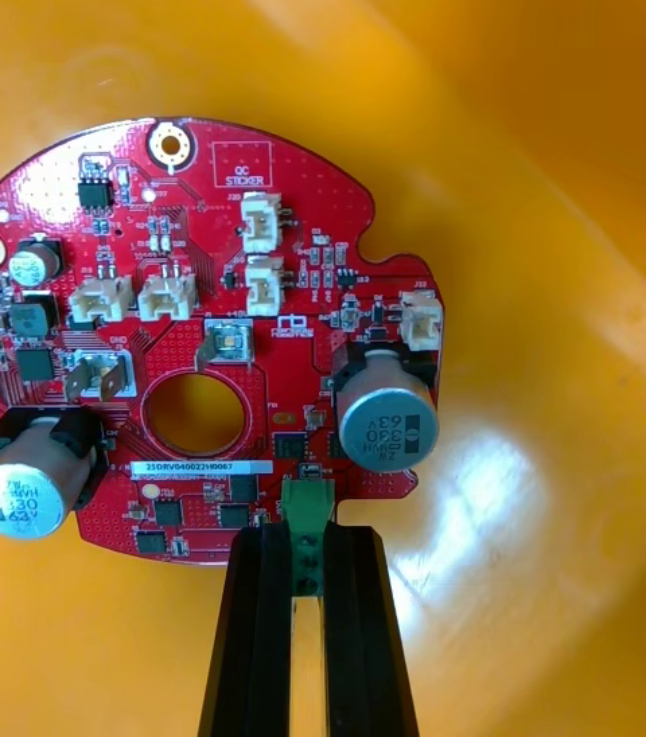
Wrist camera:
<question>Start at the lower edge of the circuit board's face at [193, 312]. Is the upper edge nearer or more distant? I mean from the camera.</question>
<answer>Nearer</answer>
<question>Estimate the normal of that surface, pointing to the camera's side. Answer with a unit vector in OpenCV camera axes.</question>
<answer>(0.08, 0.46, -0.88)</answer>
